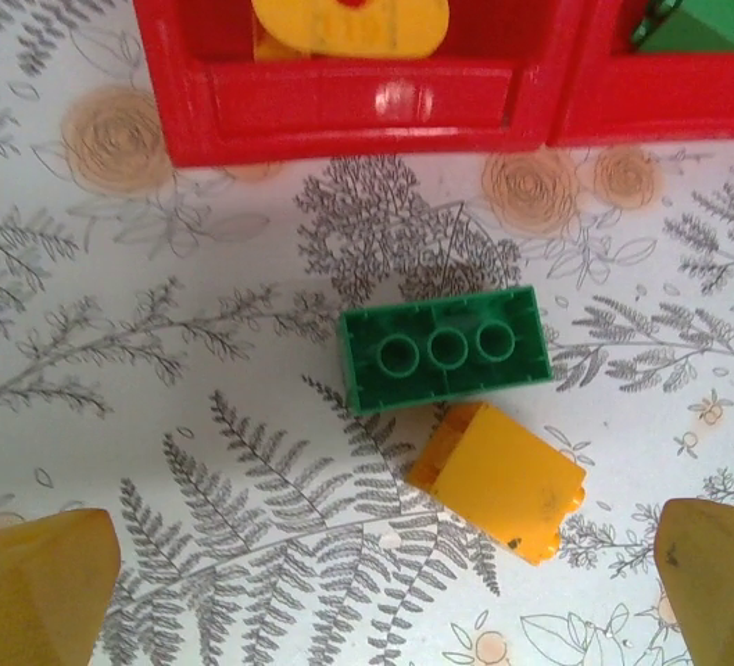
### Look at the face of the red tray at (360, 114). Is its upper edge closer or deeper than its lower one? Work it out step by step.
Normal (right, down, forward): (0.22, 0.57, -0.79)
Result: closer

